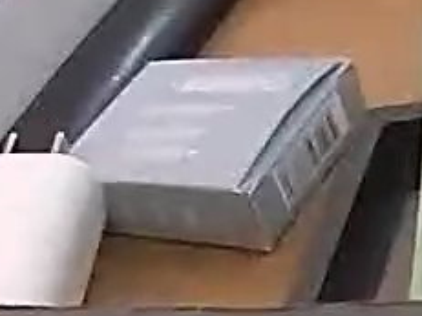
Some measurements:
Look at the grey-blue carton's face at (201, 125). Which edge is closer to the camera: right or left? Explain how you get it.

Normal (right, down, forward): [-0.43, -0.73, -0.53]
Result: Right.

